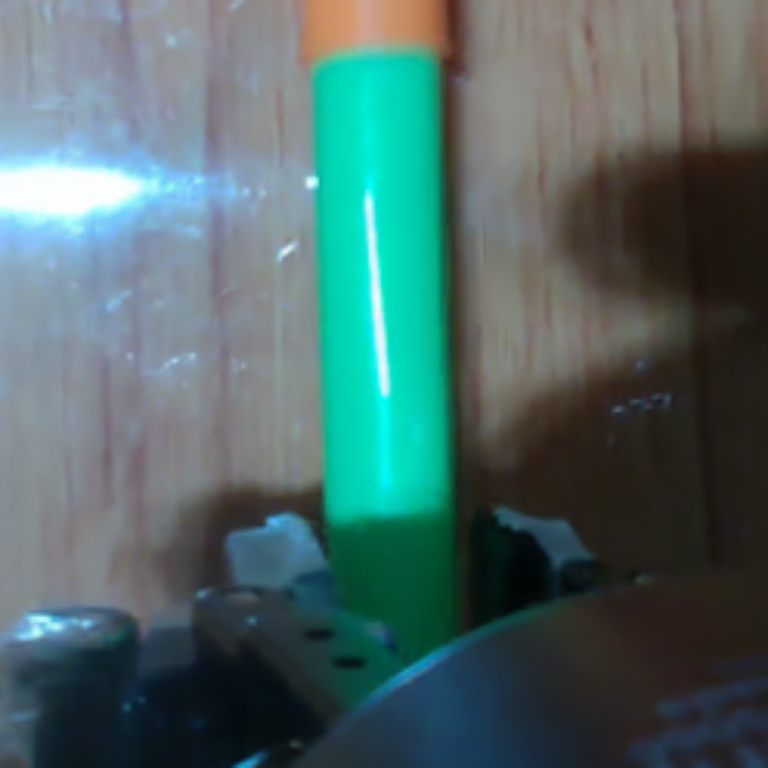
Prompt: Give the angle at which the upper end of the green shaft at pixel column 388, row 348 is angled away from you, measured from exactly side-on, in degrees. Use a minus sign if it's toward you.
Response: 4

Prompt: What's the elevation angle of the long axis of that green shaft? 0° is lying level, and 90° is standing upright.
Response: 10 degrees.

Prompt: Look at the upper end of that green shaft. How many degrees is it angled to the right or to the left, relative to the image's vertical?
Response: 1 degree left.

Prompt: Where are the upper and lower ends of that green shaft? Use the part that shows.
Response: column 381, row 50 and column 395, row 657

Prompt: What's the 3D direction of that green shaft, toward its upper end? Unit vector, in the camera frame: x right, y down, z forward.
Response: [-0.01, -1.00, 0.04]

